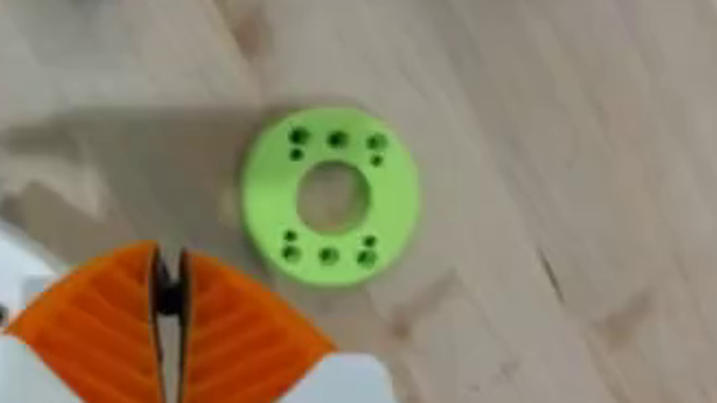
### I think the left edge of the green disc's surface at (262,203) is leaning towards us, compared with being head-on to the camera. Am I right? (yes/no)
yes

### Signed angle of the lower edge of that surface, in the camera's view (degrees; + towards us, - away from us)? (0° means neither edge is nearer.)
-5

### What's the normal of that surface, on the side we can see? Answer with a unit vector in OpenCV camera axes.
x=0.29, y=0.09, z=-0.95

